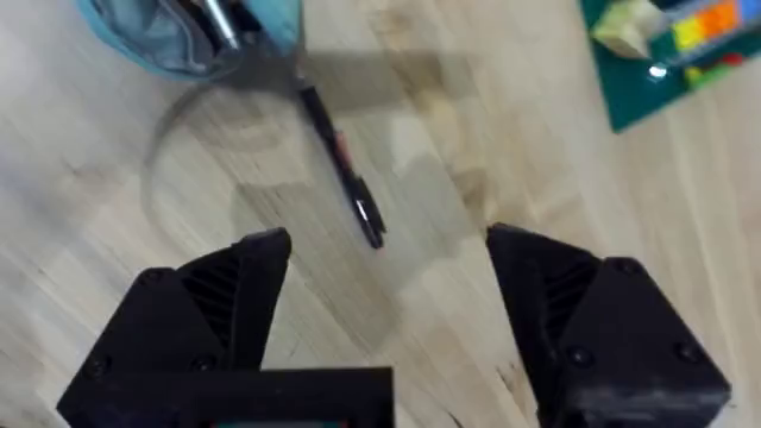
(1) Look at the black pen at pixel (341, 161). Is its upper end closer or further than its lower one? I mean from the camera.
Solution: closer
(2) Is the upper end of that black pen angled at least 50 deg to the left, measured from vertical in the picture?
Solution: no
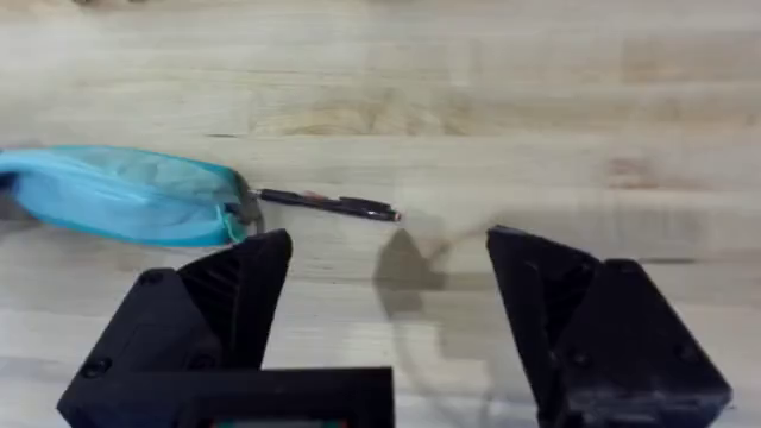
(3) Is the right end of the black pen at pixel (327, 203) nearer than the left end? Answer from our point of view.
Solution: yes
